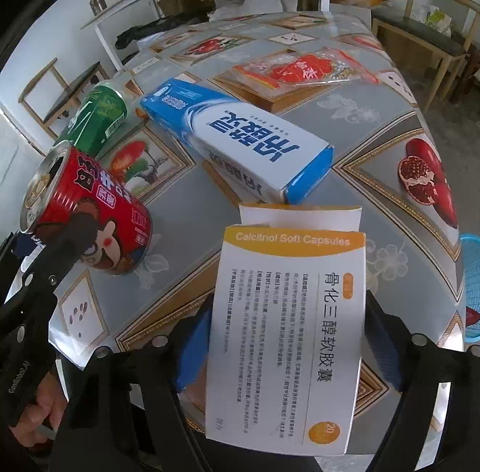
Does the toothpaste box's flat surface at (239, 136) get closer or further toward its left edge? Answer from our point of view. further
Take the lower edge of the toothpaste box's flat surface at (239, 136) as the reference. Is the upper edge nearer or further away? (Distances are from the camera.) further away
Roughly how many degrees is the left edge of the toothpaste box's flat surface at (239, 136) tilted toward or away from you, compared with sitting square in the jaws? 3° away
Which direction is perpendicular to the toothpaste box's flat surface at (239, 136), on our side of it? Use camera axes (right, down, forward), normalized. (-0.25, -0.34, -0.91)
